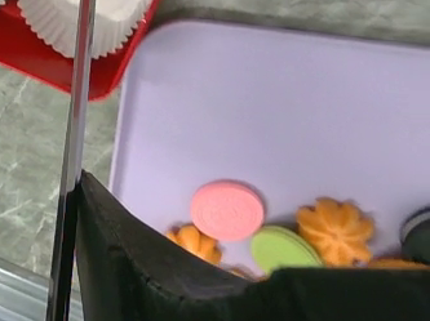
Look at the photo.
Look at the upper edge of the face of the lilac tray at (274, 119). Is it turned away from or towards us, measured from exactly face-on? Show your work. Normal (right, down, forward): [0.00, 0.54, -0.84]
Result: towards us
